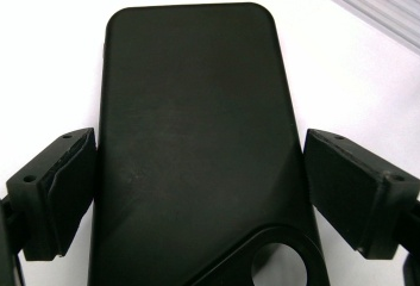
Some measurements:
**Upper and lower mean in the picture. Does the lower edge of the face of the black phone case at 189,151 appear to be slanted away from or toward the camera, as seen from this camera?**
toward the camera

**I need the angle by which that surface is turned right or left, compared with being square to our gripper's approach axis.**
1 degree right

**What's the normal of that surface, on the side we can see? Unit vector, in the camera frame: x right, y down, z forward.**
(0.11, -0.31, -0.94)

